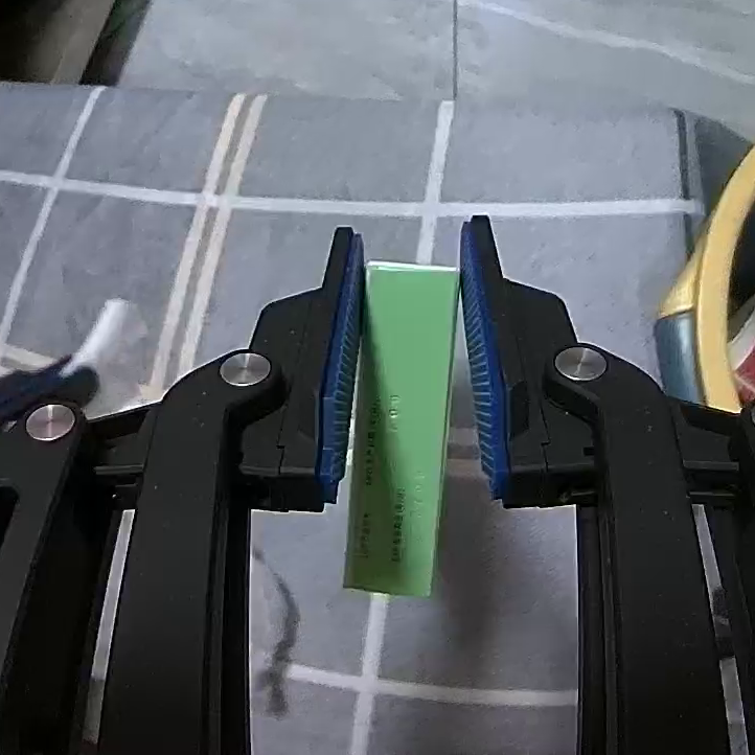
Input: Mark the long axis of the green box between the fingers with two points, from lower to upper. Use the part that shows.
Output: (389, 594) and (408, 264)
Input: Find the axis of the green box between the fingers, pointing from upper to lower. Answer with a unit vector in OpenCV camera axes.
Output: (-0.06, 0.99, 0.13)
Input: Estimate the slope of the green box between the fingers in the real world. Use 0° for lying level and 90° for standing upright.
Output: 18°.
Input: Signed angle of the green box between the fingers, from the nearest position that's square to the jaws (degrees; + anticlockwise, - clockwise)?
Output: -4
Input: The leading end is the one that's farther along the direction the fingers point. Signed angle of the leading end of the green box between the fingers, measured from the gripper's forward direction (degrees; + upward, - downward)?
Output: 57
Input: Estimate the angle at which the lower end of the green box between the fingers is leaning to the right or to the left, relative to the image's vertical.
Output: To the left by 3°.
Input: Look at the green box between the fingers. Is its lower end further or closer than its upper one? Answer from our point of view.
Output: Further.
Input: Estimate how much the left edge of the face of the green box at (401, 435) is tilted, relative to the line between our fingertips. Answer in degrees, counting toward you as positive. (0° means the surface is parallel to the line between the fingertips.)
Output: 1
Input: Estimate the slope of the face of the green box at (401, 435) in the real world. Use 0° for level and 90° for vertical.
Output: 21°.
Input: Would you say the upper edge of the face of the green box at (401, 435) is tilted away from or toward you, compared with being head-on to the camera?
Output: Toward me.
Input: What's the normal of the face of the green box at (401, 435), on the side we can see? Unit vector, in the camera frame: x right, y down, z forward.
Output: (-0.04, 0.13, -0.99)
